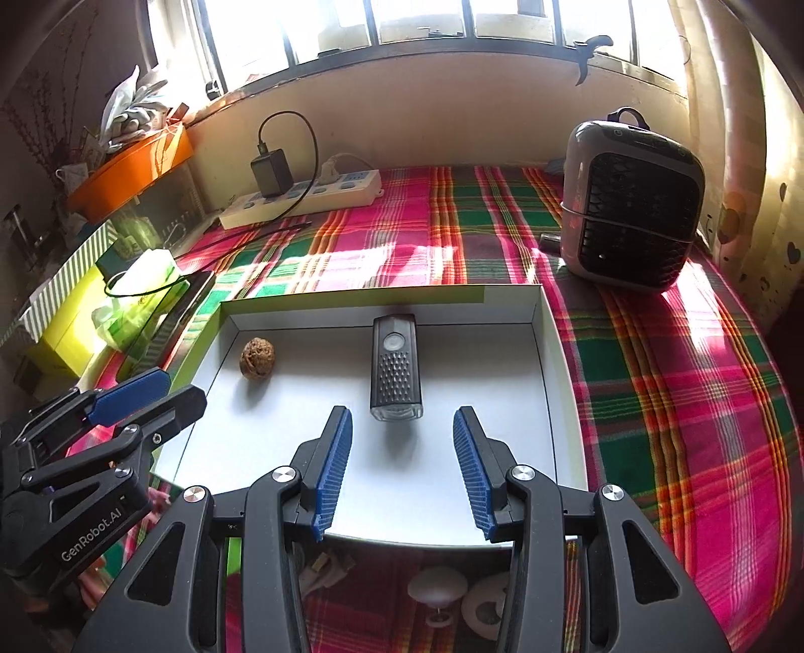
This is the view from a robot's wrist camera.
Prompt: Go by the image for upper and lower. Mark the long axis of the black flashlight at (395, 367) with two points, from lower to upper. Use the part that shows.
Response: (396, 420) and (393, 314)

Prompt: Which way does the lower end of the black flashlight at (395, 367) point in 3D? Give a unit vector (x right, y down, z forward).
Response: x=0.04, y=0.74, z=-0.68

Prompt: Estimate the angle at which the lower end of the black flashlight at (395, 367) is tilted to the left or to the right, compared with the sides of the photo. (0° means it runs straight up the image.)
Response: to the right by 2°

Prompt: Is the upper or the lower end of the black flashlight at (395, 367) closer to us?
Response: the lower end

